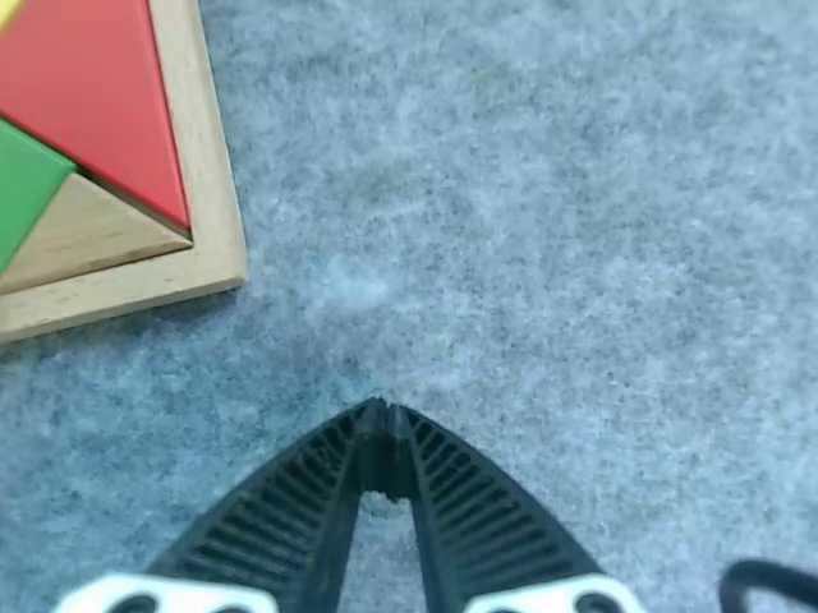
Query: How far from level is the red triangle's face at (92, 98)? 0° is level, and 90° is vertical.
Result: 1 degree.
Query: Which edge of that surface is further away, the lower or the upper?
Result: Upper.
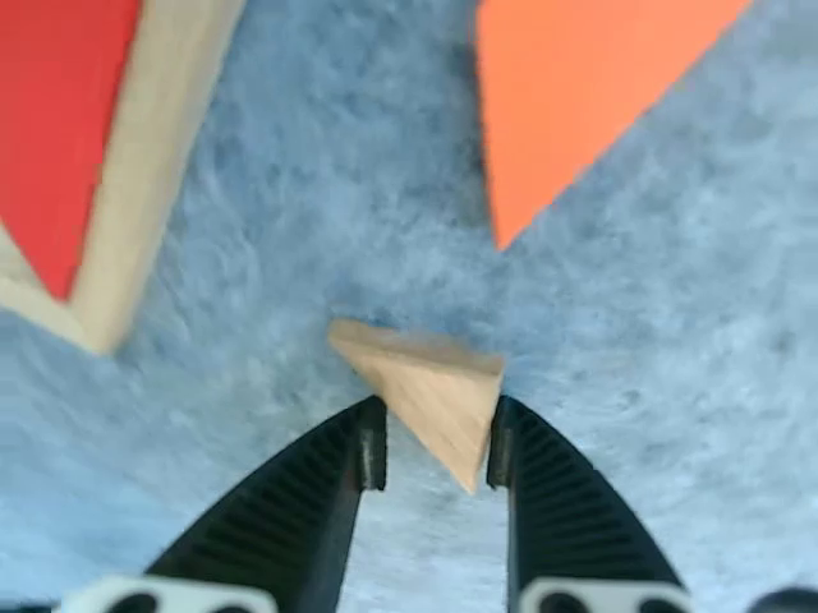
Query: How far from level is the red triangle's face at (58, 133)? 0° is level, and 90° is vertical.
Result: 0 degrees.
